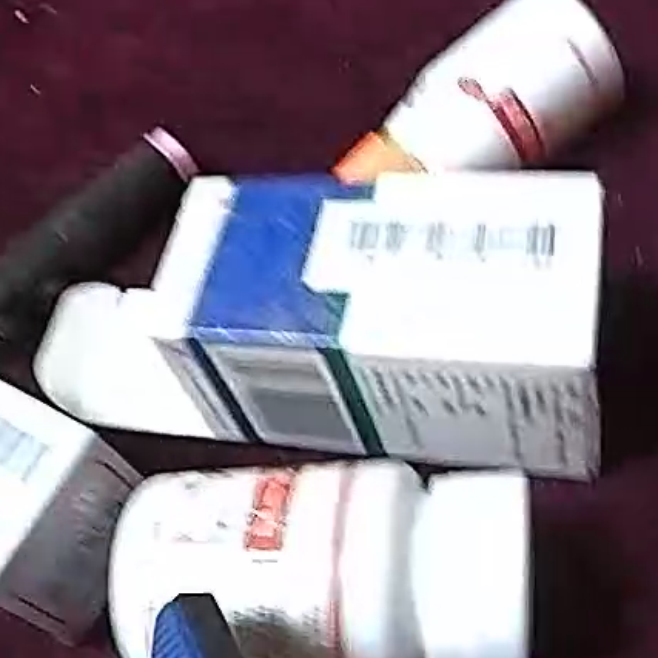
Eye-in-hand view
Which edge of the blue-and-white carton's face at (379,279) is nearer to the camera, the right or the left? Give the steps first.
Normal (right, down, forward): x=-0.27, y=-0.54, z=-0.80
Result: The right edge

